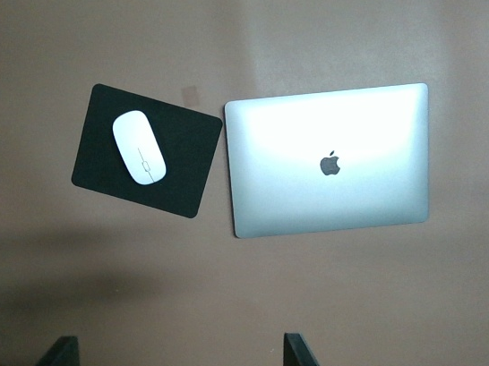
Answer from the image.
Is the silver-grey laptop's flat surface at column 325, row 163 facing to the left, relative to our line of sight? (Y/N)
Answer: N
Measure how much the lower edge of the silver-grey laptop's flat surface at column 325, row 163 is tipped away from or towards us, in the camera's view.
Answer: away from us by 1°
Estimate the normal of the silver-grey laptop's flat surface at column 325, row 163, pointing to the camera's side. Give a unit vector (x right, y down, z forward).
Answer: (0.09, 0.07, -0.99)
